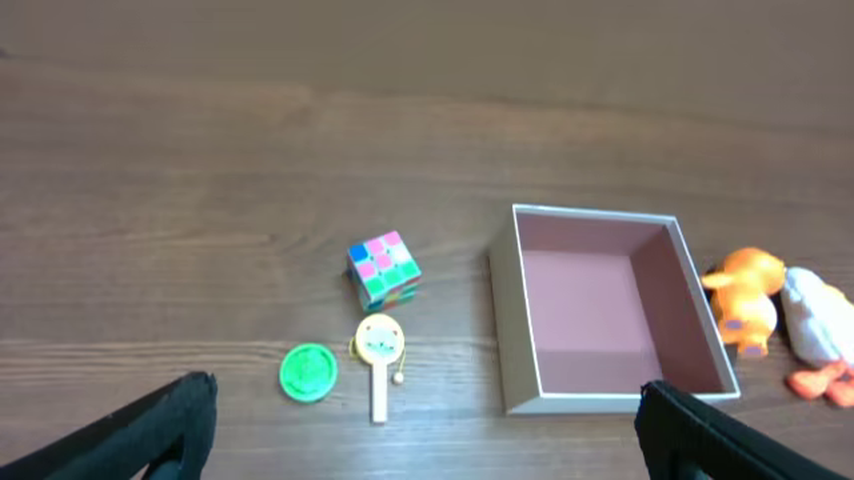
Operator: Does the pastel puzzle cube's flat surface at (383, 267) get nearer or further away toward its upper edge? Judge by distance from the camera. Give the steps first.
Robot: Normal (right, down, forward): (0.17, -0.48, -0.86)
Result: further away
